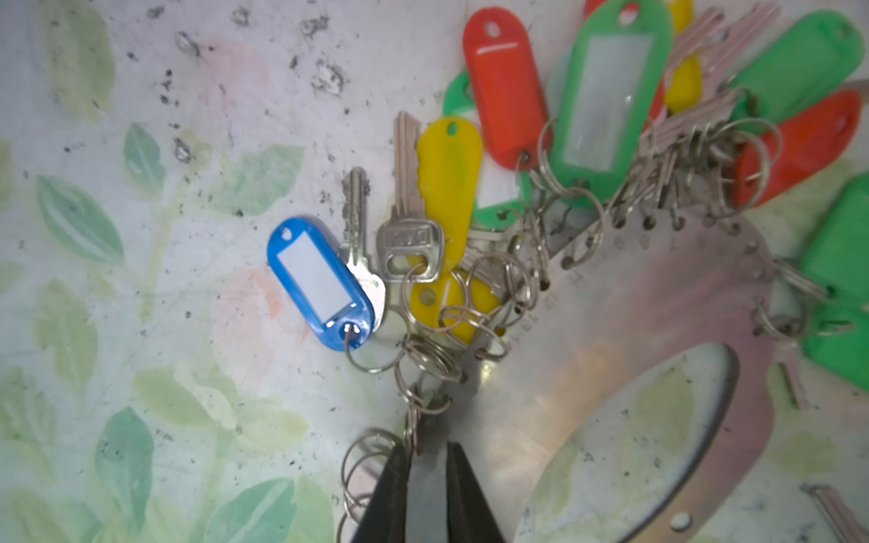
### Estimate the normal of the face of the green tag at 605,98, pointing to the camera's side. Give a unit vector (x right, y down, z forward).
[-0.35, 0.38, -0.85]

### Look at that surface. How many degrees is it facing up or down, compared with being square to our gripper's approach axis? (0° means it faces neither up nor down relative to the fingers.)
0 deg

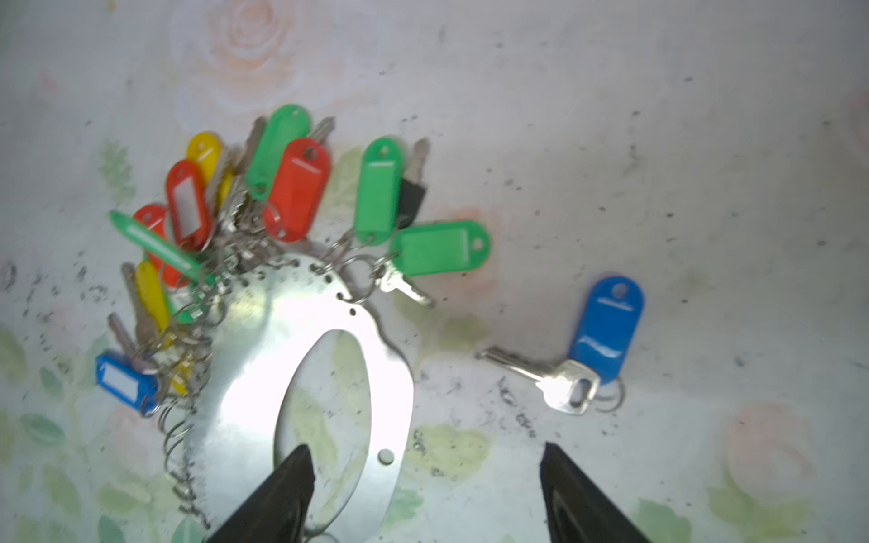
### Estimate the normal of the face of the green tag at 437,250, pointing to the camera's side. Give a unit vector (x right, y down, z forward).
[-0.12, 0.07, -0.99]

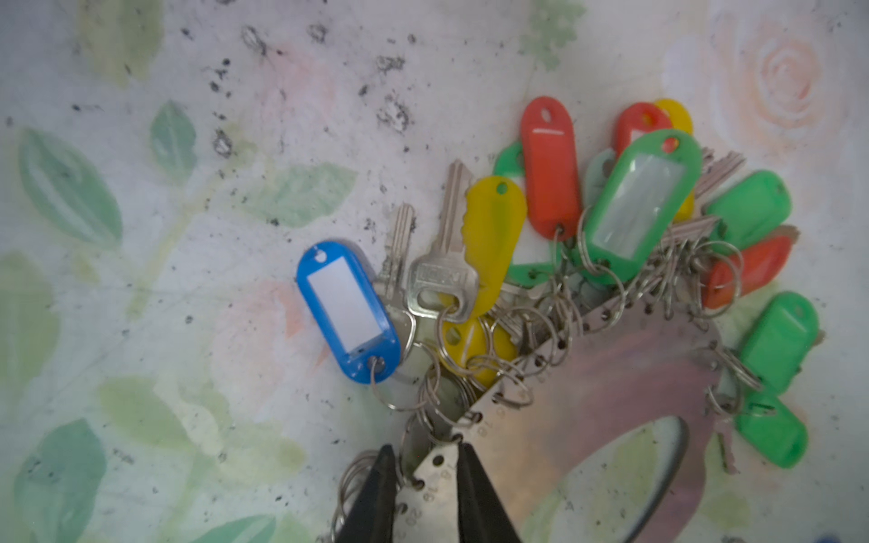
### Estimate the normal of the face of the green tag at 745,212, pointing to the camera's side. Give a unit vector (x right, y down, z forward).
[0.18, -0.09, -0.98]

